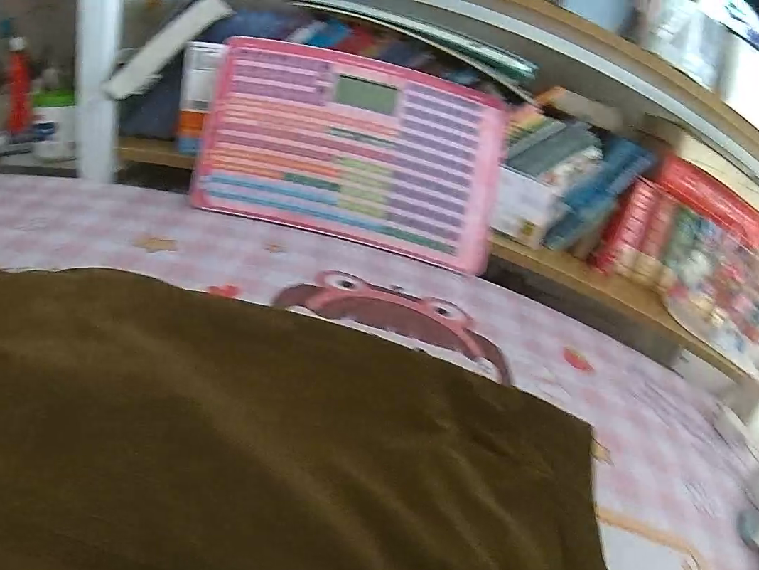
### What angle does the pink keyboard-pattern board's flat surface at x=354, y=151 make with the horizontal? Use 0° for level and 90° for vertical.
64 deg.

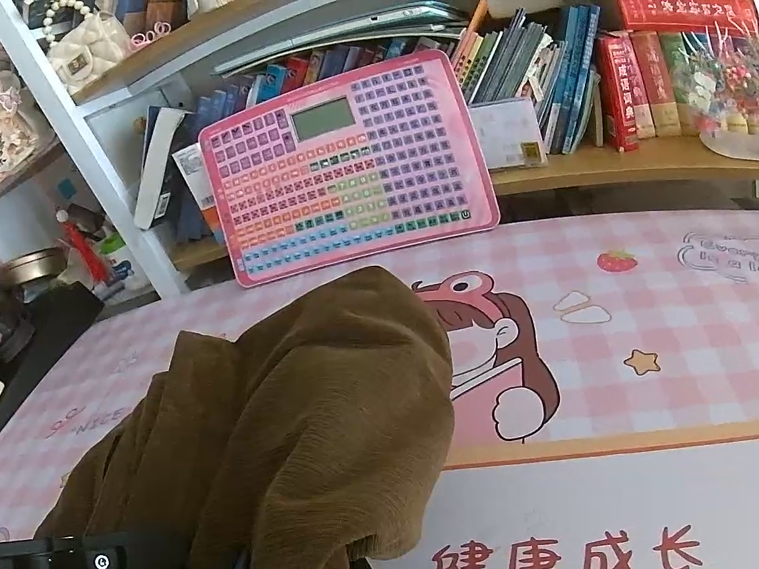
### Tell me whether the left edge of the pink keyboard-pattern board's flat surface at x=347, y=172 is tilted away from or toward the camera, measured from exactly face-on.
Away from the camera.

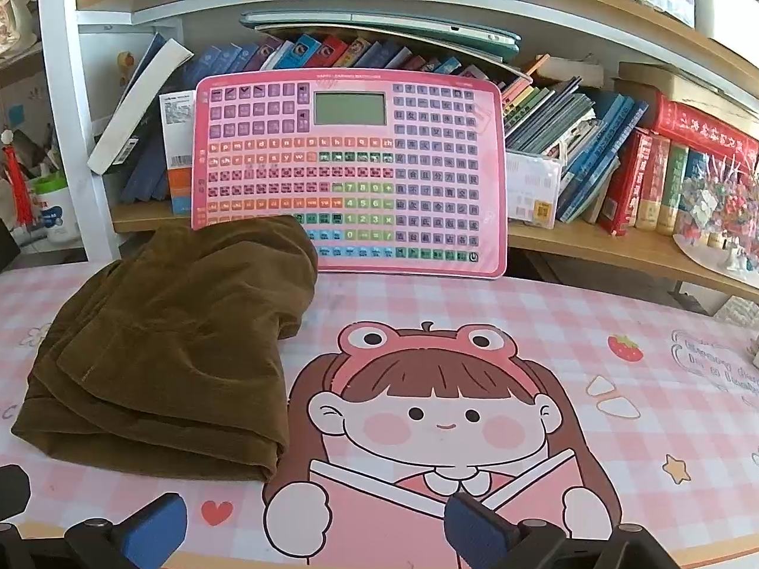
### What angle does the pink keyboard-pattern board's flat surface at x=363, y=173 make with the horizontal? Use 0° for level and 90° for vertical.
64 deg.

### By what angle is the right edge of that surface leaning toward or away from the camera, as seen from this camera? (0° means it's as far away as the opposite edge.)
Away from the camera by 3 deg.

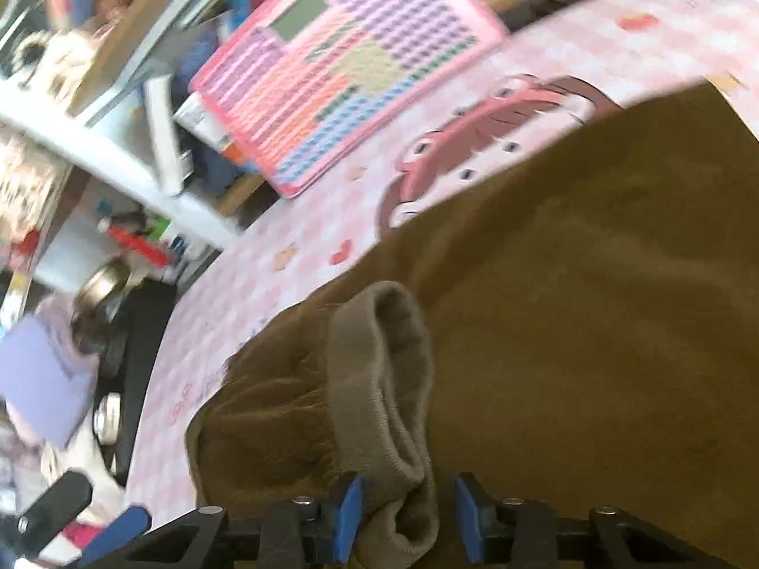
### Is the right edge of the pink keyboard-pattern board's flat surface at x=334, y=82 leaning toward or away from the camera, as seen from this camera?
Toward the camera.

